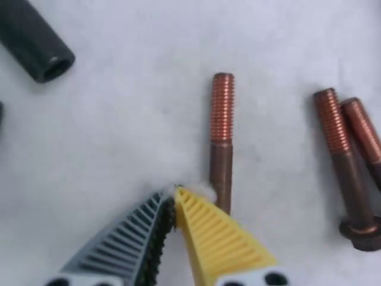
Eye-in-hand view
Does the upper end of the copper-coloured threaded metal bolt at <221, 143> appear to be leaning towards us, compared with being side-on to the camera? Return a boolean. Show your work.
Ends: upper <222, 73>; lower <221, 213>
Axis, lower to upper (right, down, forward): [-0.01, -0.99, -0.15]
Result: true
